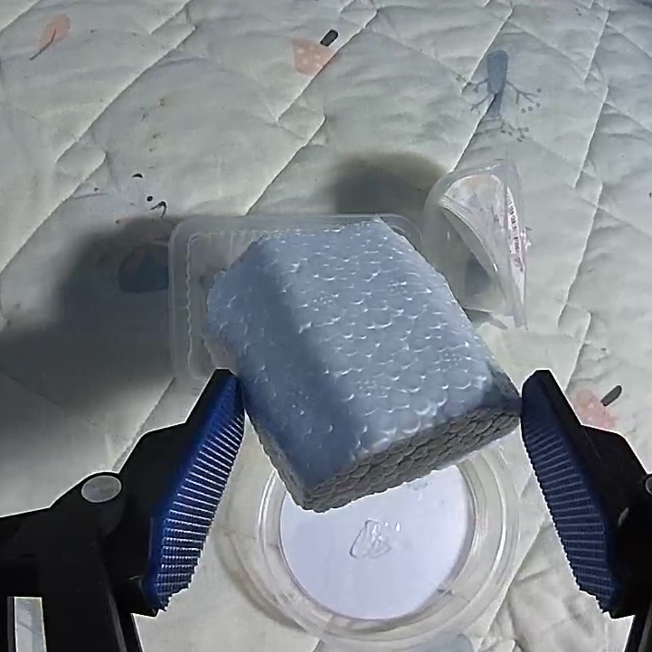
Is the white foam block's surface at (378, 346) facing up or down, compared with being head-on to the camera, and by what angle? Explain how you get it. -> Normal (right, down, forward): [0.12, -0.56, -0.82]
Result: up by 33 degrees
